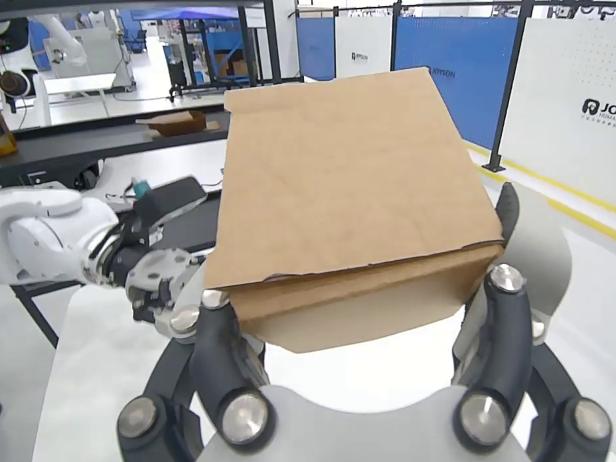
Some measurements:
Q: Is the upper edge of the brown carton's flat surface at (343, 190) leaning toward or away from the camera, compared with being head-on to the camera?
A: Away
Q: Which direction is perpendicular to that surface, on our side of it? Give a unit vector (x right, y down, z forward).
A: [-0.18, -0.44, -0.88]
